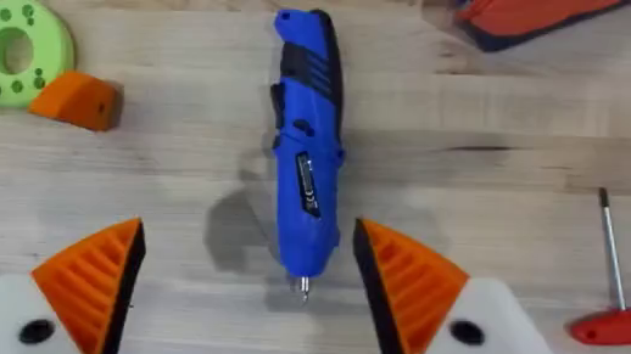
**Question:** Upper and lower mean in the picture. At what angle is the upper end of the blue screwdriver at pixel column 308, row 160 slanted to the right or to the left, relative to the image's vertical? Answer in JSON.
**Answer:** {"direction": "right", "degrees": 1}

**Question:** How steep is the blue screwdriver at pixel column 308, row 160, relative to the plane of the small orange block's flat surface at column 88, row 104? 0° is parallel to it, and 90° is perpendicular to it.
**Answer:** 13 deg

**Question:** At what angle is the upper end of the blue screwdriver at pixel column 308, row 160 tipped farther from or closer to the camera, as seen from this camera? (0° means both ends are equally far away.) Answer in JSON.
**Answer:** {"direction": "farther", "degrees": 5}

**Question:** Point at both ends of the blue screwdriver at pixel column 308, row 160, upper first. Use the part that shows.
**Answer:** column 310, row 8 and column 306, row 301

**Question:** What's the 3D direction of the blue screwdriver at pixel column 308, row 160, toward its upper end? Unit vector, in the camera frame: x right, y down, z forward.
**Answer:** x=0.01, y=-1.00, z=0.04

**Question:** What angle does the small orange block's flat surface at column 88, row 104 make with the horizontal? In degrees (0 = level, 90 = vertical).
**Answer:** 87 deg

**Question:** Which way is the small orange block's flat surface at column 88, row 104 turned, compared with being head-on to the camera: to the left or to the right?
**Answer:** Right

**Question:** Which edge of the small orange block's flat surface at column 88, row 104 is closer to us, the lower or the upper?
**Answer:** Upper

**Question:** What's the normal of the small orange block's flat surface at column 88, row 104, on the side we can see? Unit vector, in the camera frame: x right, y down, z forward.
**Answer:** x=0.97, y=0.24, z=0.03

